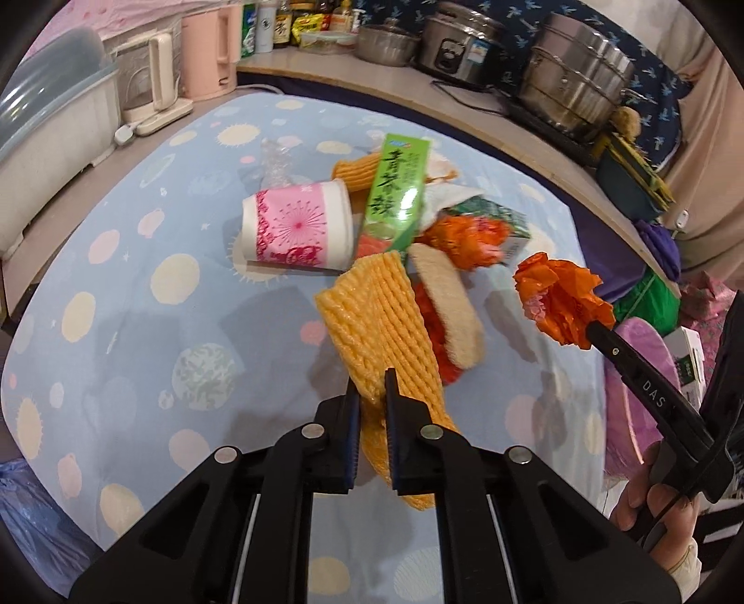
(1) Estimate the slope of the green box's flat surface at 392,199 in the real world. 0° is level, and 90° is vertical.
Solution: 29°
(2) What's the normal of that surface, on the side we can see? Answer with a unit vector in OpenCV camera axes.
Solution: [0.04, -0.06, -1.00]
